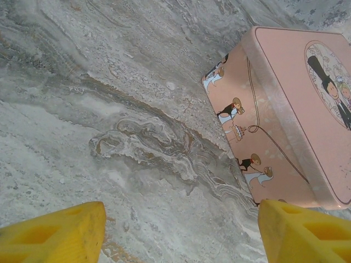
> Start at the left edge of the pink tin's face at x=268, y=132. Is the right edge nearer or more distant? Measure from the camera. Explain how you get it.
Normal (right, down, forward): [-0.82, 0.25, -0.51]
Result: Nearer
